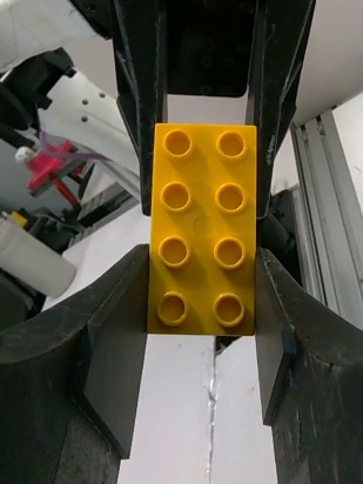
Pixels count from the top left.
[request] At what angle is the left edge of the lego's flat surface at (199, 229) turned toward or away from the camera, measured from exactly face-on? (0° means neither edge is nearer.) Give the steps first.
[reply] Normal (right, down, forward): [-0.09, -0.08, -0.99]
Result: 3° away
